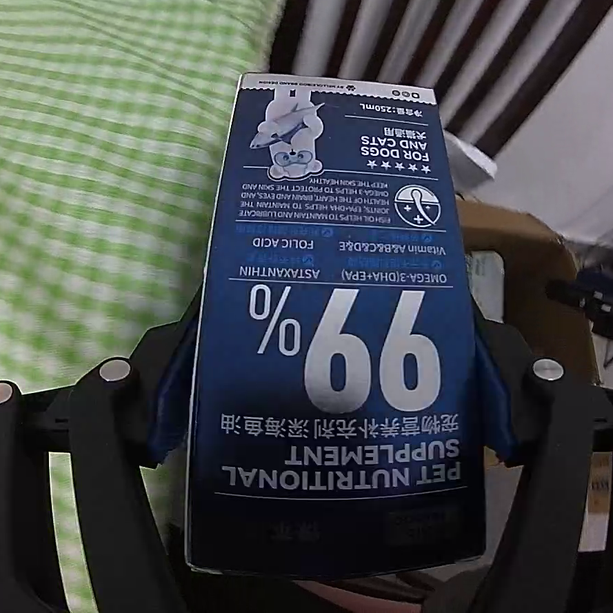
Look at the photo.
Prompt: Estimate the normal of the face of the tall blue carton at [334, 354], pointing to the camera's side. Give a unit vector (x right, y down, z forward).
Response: (0.07, -0.28, -0.96)

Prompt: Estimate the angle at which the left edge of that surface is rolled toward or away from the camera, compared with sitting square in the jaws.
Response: 6° toward

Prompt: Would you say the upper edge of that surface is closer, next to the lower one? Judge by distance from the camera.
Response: no

